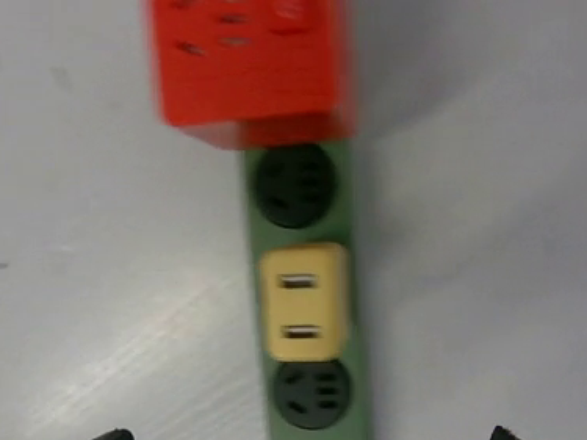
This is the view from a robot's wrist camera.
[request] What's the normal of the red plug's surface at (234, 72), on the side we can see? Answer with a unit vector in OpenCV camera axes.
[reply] (-0.20, 0.01, -0.98)
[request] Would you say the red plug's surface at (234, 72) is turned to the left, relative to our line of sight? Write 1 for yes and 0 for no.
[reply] 1
